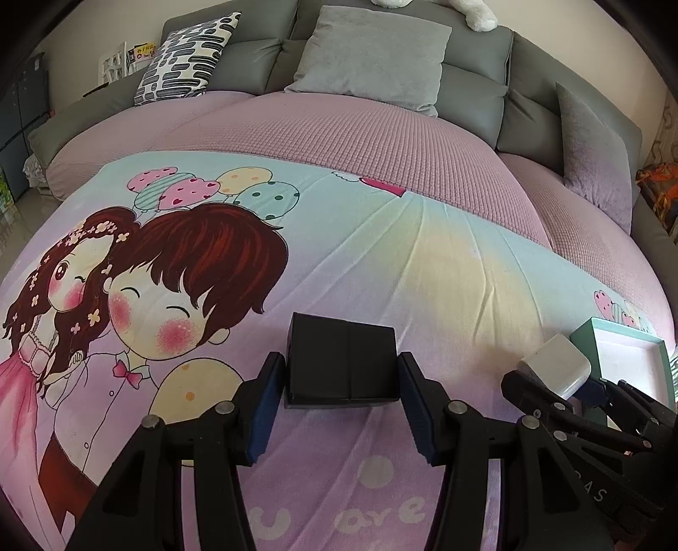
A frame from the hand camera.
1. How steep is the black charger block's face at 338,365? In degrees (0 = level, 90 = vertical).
8°
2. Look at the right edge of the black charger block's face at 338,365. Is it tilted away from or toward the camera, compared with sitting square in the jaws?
Away
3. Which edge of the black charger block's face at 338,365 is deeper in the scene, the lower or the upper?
Upper
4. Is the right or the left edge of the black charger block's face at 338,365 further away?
Right
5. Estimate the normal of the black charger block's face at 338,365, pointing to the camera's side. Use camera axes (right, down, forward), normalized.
x=0.26, y=-0.57, z=-0.78
